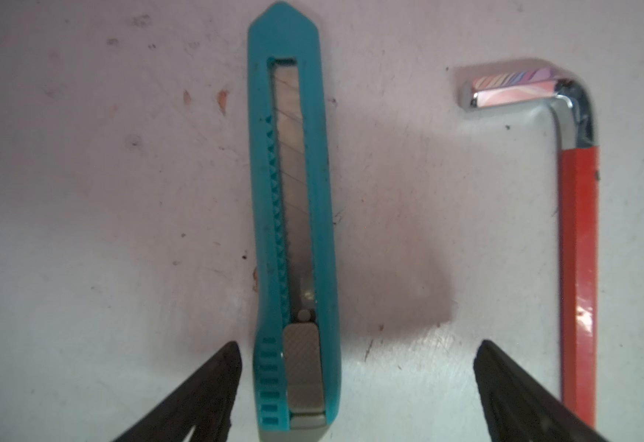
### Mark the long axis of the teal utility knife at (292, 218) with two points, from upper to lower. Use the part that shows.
(279, 2) and (306, 430)

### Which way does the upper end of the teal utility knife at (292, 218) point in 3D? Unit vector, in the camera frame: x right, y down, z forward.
[-0.06, -0.99, -0.11]

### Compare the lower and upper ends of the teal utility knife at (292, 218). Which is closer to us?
upper

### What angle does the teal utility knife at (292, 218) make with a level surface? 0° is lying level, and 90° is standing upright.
3 degrees

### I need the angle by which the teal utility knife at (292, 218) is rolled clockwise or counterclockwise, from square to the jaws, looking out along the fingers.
2 degrees counterclockwise

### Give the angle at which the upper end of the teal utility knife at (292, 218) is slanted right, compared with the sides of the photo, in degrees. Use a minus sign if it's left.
-4

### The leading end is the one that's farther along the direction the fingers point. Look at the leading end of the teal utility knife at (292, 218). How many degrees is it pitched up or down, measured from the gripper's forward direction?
69 degrees up

